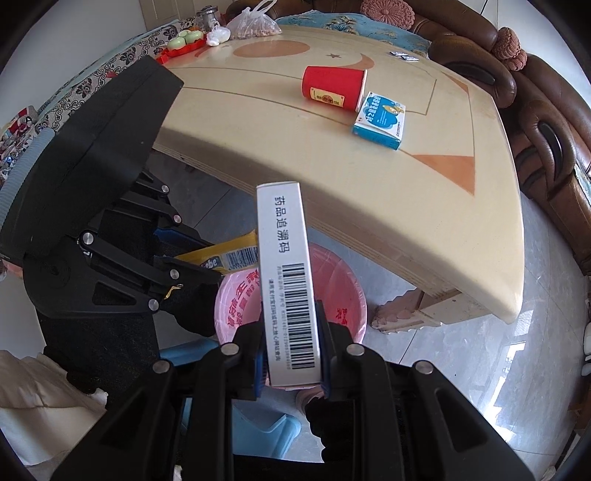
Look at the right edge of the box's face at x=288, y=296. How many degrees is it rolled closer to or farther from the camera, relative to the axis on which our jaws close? 3 degrees closer.
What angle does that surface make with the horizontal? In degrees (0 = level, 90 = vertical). 6 degrees.
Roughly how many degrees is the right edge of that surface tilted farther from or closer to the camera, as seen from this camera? 4 degrees closer.
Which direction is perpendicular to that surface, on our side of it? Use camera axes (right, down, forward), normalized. [-0.03, -0.33, -0.94]
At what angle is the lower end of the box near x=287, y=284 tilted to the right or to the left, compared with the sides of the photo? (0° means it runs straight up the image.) 7 degrees right.
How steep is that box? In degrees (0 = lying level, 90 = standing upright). 6 degrees.
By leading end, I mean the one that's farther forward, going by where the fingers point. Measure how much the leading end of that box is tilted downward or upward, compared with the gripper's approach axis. 58 degrees up.
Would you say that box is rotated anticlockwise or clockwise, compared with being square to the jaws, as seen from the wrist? Anticlockwise.
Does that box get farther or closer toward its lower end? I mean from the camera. Closer.
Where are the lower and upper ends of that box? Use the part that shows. x=300, y=385 and x=275, y=182
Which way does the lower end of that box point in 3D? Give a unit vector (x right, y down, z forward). [0.13, 0.93, -0.33]
